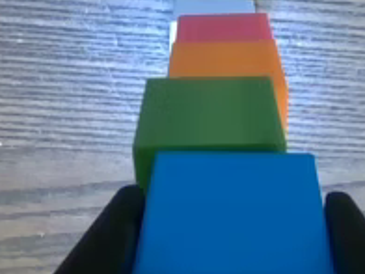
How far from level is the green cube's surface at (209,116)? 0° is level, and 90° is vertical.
81°
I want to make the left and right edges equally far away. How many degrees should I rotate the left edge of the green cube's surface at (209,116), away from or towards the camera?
turn it towards the camera by 5°
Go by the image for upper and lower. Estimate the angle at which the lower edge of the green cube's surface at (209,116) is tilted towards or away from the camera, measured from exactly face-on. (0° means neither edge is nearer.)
towards by 53°
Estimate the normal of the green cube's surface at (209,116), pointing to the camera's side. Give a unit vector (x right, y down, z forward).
x=-0.08, y=-0.78, z=-0.62
